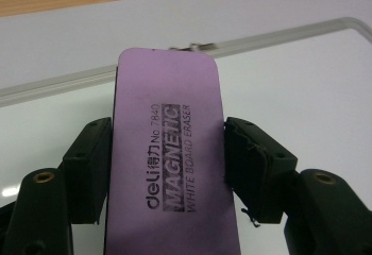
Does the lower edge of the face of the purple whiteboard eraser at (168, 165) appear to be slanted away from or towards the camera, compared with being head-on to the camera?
towards the camera

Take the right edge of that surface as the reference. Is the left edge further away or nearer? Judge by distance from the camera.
nearer

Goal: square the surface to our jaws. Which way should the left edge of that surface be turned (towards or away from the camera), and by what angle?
turn it 6° away from the camera

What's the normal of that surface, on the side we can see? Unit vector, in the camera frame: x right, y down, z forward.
x=0.25, y=-0.40, z=-0.88

